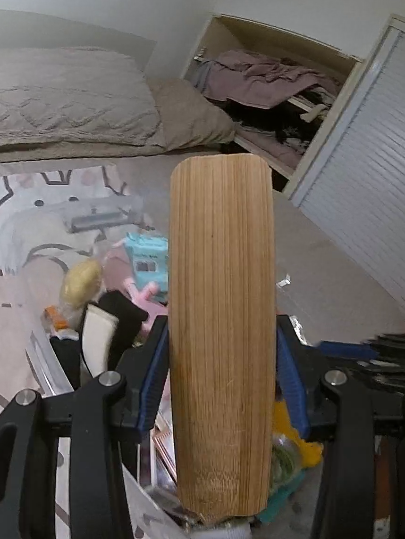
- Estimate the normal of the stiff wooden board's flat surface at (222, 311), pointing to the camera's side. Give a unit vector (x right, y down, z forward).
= x=-0.19, y=-0.14, z=-0.97
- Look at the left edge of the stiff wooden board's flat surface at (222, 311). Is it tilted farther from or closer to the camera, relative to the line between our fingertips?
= farther from the camera
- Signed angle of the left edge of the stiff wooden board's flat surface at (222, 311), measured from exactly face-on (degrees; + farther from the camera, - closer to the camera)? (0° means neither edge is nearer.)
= 7
